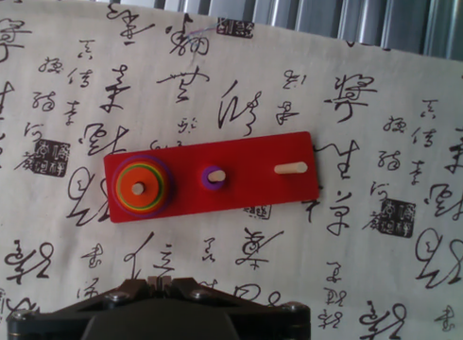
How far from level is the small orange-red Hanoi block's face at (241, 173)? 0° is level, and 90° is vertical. 1 degree
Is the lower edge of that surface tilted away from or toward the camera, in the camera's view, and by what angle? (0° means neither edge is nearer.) 1 degree toward
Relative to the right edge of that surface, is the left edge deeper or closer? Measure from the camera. Closer
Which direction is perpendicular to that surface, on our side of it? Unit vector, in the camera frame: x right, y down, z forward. (0.15, -0.02, -0.99)
